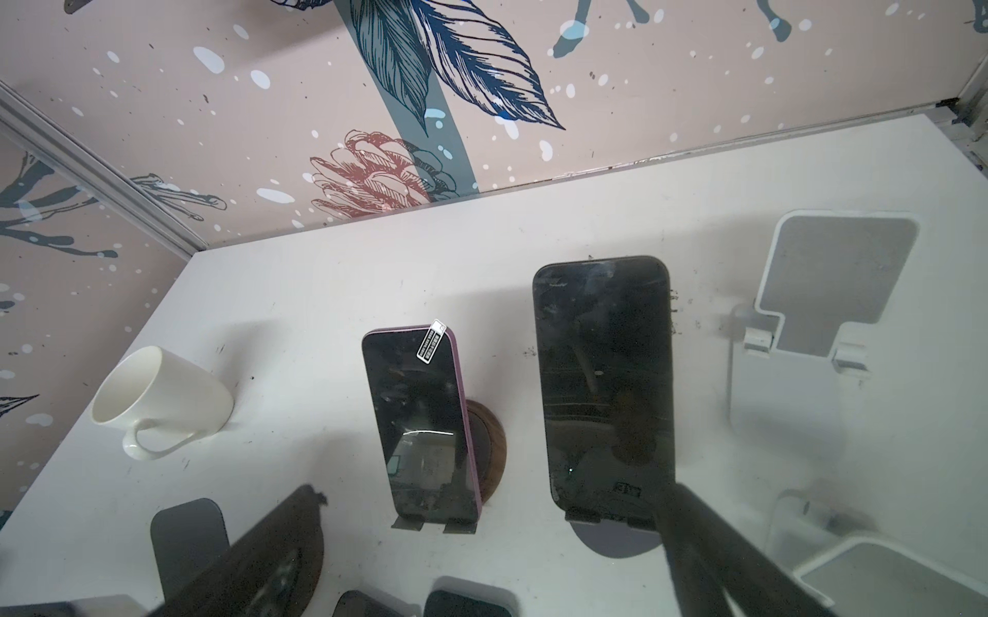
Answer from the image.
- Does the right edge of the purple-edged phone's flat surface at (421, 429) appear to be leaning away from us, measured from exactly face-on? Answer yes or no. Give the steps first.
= Normal (right, down, forward): [-0.24, 0.23, -0.94]
Result: No.
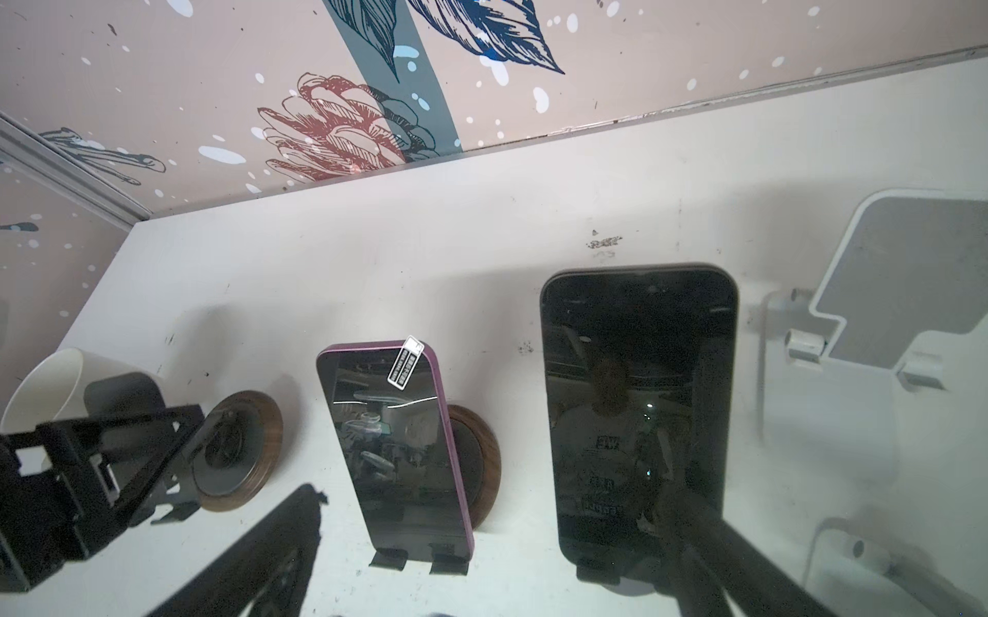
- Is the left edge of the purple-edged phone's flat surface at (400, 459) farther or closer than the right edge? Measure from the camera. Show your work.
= Normal (right, down, forward): [-0.20, 0.34, -0.92]
Result: Farther.
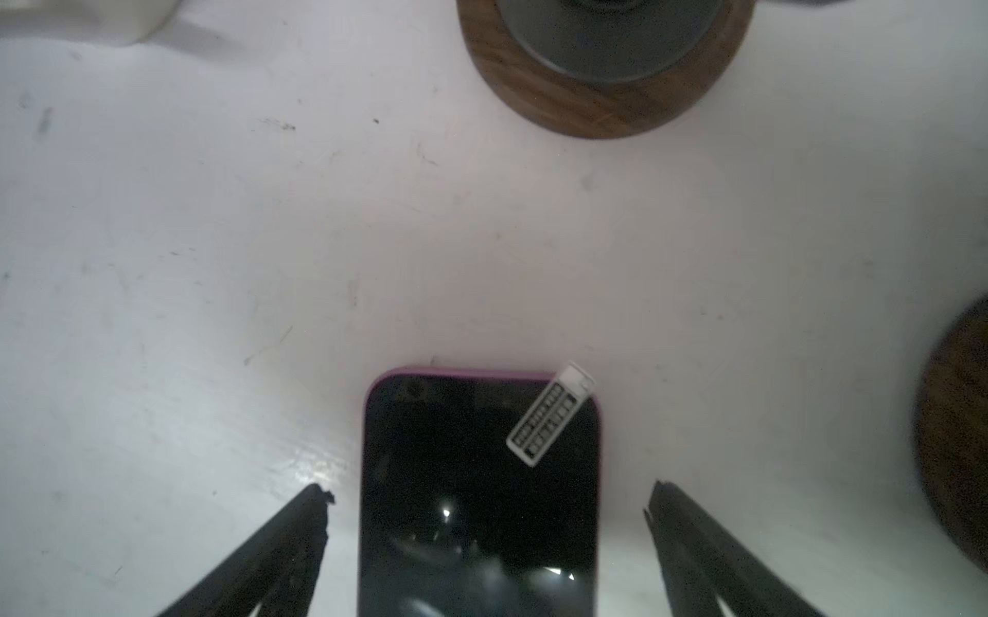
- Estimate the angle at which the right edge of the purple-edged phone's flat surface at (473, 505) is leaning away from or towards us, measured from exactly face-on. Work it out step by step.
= Normal (right, down, forward): [-0.06, 0.02, -1.00]
Result: 7 degrees towards.
